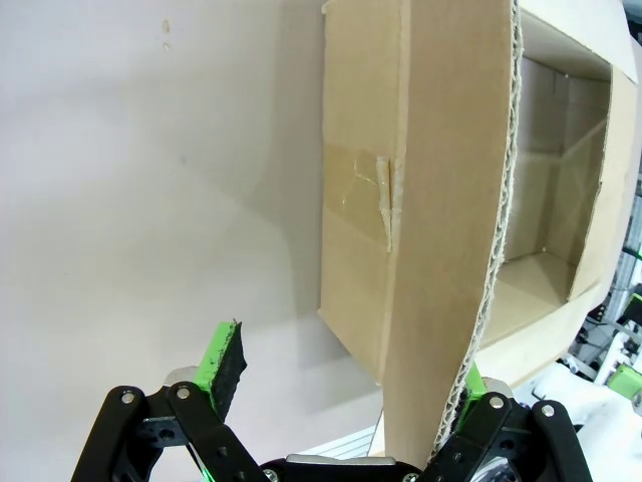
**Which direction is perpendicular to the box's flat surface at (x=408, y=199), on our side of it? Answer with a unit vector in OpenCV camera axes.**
(-0.97, 0.06, -0.24)

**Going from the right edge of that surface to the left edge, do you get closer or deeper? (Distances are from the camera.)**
deeper

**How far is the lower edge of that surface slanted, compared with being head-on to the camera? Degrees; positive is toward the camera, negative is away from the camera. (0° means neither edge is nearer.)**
-3

